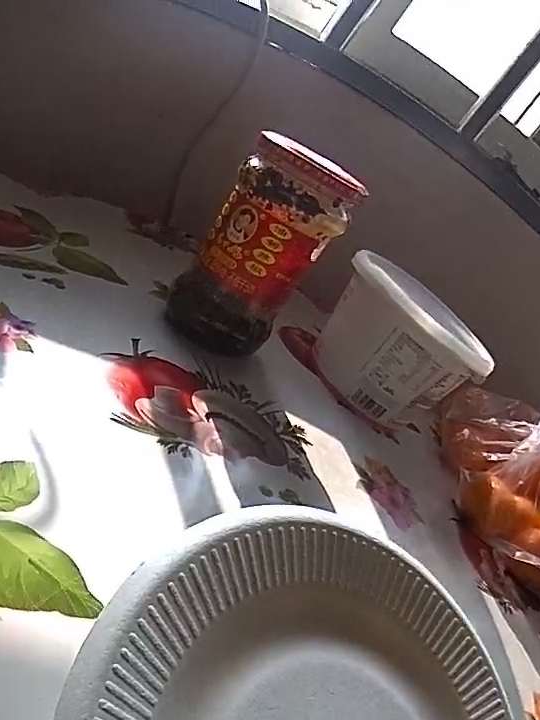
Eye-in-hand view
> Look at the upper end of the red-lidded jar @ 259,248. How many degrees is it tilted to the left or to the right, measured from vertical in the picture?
To the right by 30 deg.
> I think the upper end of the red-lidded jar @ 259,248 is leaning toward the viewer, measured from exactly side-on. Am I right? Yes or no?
Yes.
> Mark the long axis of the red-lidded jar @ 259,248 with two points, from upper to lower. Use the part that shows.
316,153 and 202,347
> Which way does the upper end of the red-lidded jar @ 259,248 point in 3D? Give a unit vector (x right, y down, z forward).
x=0.51, y=-0.77, z=-0.39
